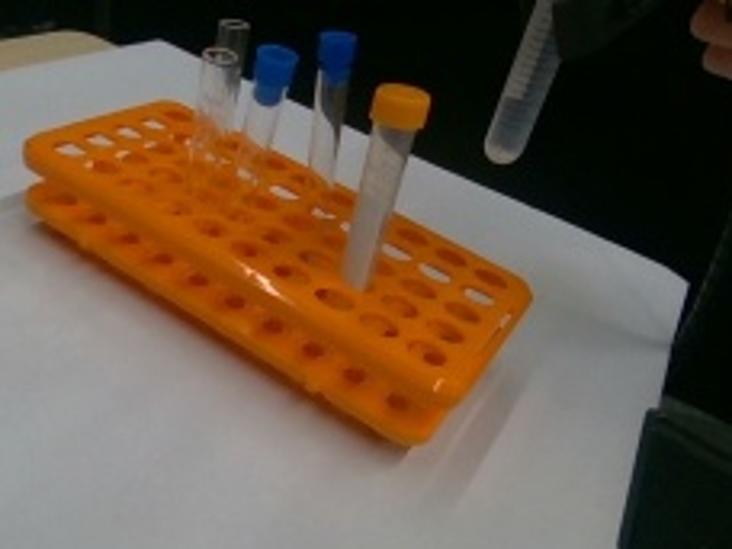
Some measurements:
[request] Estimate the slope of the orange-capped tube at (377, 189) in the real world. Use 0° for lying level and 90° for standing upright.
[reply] 83 deg
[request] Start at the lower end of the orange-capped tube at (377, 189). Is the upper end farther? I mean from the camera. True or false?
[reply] false
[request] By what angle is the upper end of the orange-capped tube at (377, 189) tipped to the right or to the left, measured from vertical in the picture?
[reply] to the right by 14 deg
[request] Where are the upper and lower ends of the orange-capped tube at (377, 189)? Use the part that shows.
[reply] (404, 84) and (352, 286)
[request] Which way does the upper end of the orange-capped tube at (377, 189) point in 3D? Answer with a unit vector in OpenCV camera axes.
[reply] (0.22, -0.86, -0.47)
